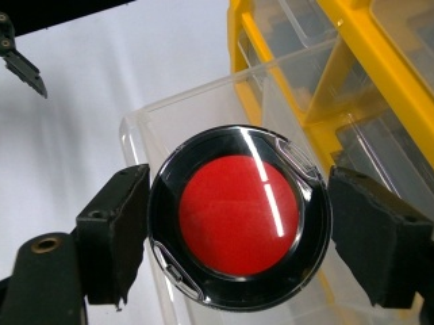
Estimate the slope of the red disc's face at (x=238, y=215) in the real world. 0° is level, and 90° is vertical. 12°.
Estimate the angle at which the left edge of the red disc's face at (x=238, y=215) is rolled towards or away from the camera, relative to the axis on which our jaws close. 4° away from the camera.
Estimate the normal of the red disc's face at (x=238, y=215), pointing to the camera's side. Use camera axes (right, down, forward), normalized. x=-0.04, y=-0.18, z=-0.98
